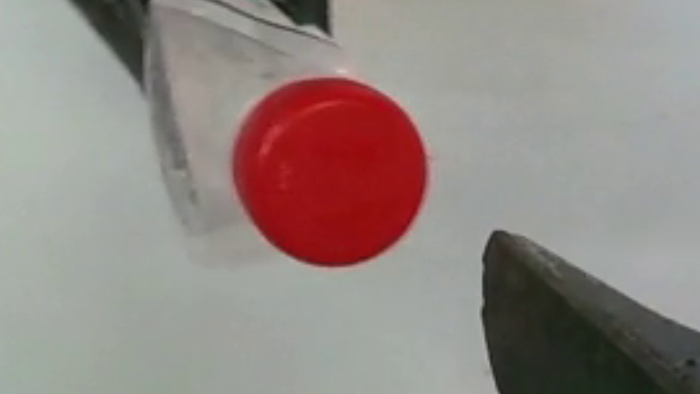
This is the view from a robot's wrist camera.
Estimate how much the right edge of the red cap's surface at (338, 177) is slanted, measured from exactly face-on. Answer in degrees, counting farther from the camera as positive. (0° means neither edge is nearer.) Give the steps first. Normal (right, down, forward): x=0.23, y=0.17, z=-0.96
Result: 13
